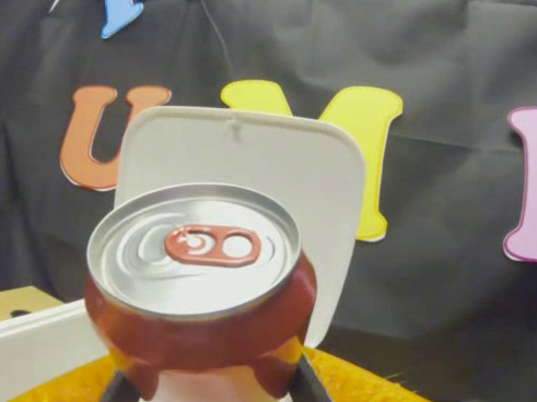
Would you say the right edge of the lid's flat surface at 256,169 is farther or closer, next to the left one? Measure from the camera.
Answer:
Closer.
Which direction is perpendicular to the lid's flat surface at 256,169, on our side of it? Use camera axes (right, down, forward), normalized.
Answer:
(-0.24, 0.06, -0.97)
